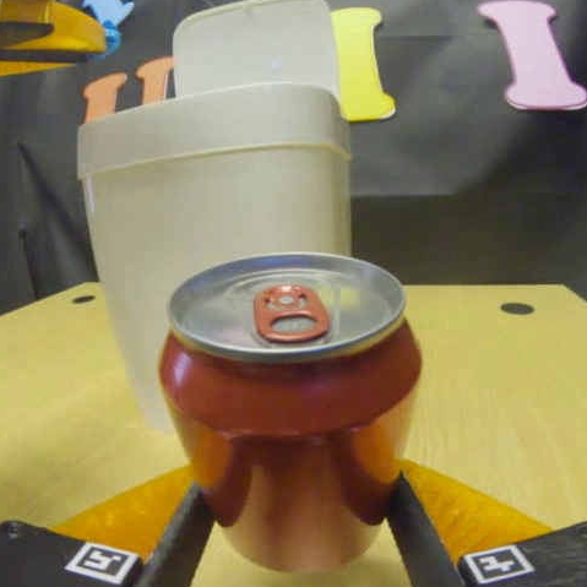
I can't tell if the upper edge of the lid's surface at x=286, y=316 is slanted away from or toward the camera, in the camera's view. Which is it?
away from the camera
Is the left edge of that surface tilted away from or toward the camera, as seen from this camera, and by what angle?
6° away from the camera
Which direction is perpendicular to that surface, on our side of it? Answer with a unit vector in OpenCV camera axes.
(-0.05, -0.86, -0.51)
